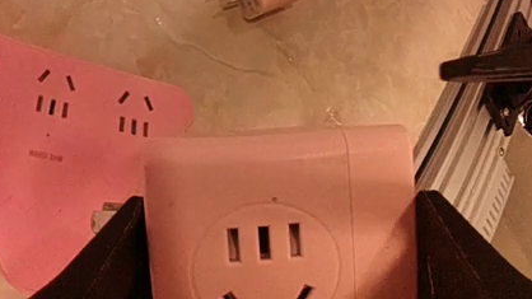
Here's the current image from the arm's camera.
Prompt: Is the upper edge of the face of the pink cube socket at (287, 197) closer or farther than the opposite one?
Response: Closer.

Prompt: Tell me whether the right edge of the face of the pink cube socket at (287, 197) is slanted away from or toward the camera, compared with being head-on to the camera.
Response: Away.

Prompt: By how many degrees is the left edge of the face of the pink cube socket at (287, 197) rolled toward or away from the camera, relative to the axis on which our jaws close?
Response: 10° toward.

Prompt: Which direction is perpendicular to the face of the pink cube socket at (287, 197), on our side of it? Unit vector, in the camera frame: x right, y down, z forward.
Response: x=0.13, y=0.09, z=-0.99

